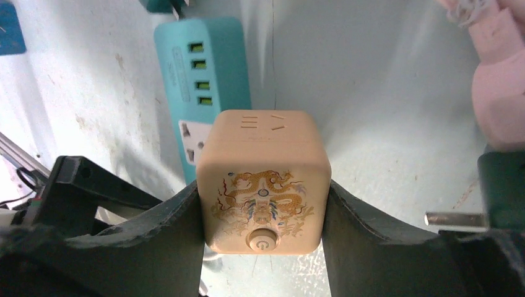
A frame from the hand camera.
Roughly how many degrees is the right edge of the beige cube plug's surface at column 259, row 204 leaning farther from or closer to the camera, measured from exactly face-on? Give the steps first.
Normal (right, down, forward): x=-0.01, y=0.46, z=-0.89
Result: Closer by 1 degree

